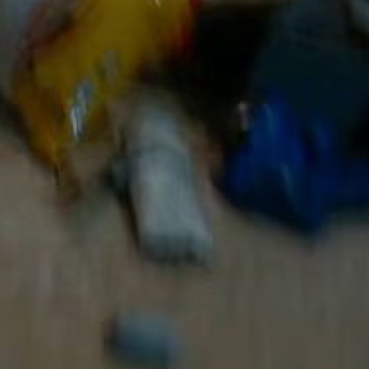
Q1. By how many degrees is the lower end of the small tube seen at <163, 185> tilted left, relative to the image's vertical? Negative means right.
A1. -10

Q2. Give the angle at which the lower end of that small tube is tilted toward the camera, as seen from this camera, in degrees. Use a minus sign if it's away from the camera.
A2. 54

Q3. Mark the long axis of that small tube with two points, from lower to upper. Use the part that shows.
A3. <178, 270> and <148, 96>

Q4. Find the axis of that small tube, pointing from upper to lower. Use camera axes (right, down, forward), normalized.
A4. x=0.14, y=0.59, z=-0.80

